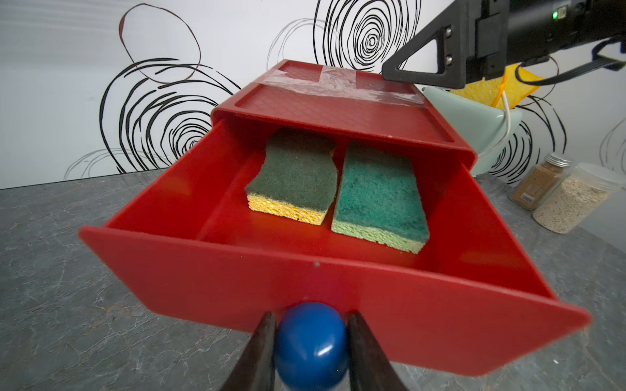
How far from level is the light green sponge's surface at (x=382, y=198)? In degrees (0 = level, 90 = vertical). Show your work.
Normal (right, down, forward): x=0.09, y=-0.71, z=-0.70
Up: x=0.11, y=-0.78, z=-0.62
Result: 6°

